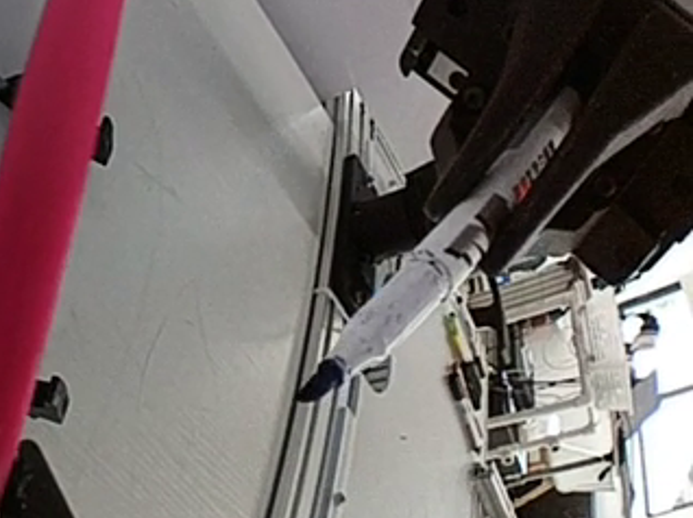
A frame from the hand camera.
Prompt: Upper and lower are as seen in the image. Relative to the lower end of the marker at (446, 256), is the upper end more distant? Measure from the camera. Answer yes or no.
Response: Yes

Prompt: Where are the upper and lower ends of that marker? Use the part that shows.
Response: (575, 93) and (301, 403)

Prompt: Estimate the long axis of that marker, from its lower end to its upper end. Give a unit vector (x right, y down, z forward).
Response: x=0.56, y=-0.49, z=0.67

